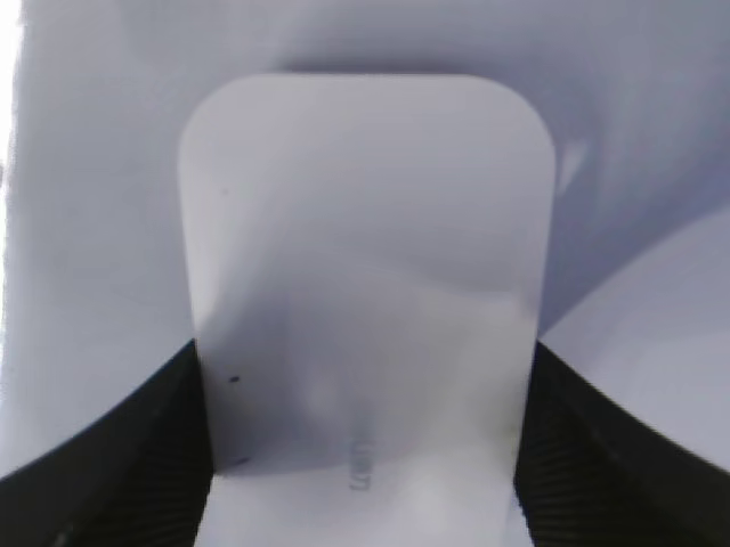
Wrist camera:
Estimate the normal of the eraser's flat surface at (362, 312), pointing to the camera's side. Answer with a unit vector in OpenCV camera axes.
x=-0.02, y=0.38, z=-0.92
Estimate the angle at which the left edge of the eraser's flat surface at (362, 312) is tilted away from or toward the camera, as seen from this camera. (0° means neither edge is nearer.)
2 degrees away
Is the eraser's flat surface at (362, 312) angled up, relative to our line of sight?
no
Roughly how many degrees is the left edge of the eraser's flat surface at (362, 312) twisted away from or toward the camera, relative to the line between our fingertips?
2 degrees away
